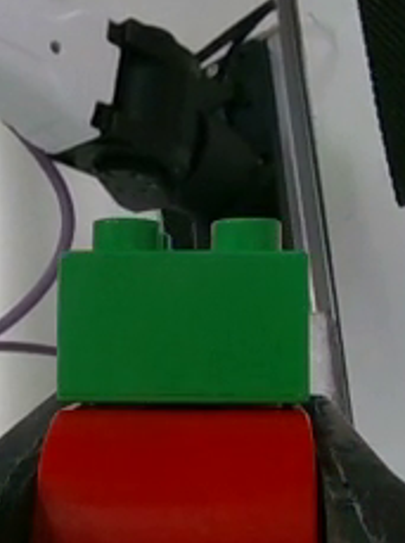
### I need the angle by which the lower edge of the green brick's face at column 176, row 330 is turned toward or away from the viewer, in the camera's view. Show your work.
Normal (right, down, forward): x=-0.04, y=-0.10, z=-0.99
Result: 2 degrees toward

